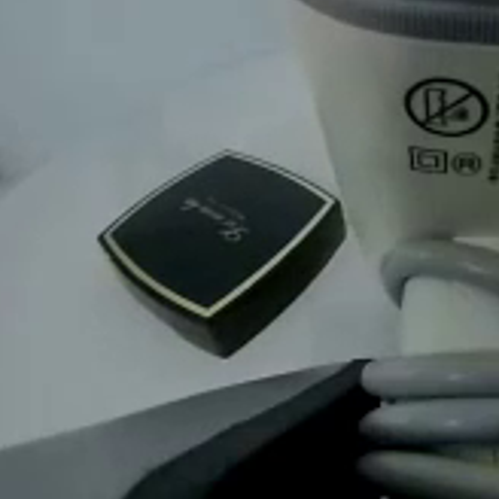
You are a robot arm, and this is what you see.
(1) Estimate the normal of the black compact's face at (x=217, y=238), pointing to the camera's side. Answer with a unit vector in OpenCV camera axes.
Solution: (-0.21, -0.64, -0.74)
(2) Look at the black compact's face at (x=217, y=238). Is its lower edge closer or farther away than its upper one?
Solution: Closer
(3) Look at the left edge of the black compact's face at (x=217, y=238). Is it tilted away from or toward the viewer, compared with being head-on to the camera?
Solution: Away
